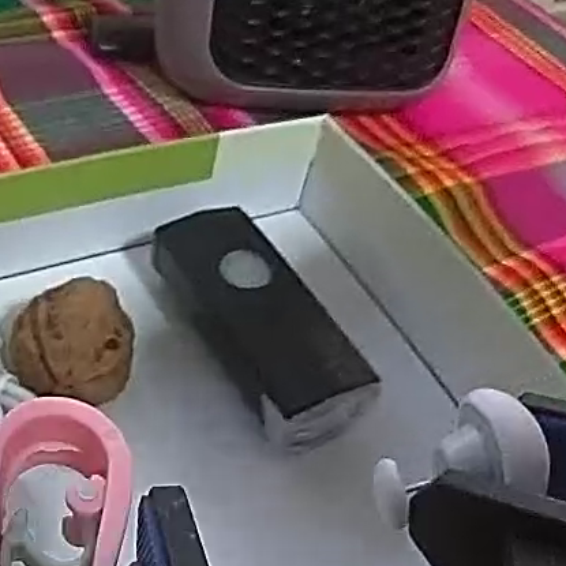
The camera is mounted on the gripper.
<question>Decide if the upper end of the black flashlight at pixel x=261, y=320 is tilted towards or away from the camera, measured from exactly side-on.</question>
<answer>away</answer>
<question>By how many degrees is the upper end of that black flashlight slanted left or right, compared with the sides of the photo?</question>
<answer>left by 36 deg</answer>
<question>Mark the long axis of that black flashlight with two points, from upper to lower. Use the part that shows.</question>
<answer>x=180, y=210 and x=339, y=432</answer>
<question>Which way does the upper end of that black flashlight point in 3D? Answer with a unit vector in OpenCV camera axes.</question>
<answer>(-0.53, -0.69, 0.50)</answer>
